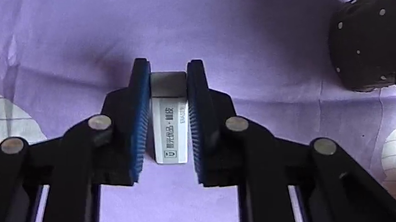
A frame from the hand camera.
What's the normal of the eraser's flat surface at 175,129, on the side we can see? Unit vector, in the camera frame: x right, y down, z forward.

x=0.18, y=0.69, z=-0.70

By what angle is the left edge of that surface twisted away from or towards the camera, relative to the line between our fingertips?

5 deg towards the camera

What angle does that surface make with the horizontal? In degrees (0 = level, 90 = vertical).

42 deg

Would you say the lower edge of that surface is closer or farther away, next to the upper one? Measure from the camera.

farther away

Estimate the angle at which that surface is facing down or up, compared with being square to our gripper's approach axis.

6 deg down

